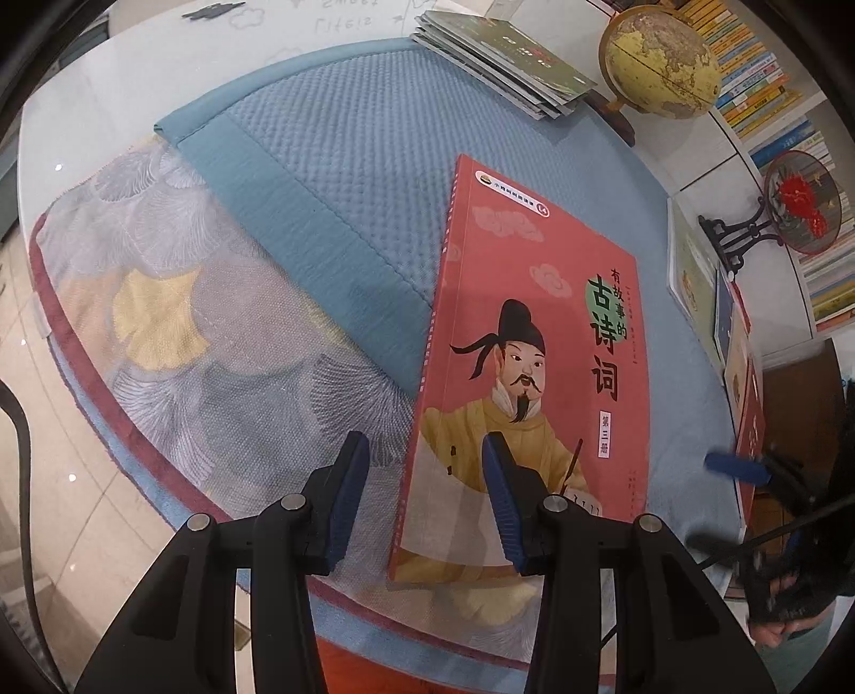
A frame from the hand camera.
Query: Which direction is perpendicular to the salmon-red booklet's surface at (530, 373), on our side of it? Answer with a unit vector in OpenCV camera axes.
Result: (0.36, -0.26, -0.90)
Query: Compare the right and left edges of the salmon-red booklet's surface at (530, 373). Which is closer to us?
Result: Left
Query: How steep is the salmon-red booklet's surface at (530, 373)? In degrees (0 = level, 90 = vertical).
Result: 1 degree
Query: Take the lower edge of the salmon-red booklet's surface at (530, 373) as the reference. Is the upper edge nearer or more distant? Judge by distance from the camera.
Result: More distant
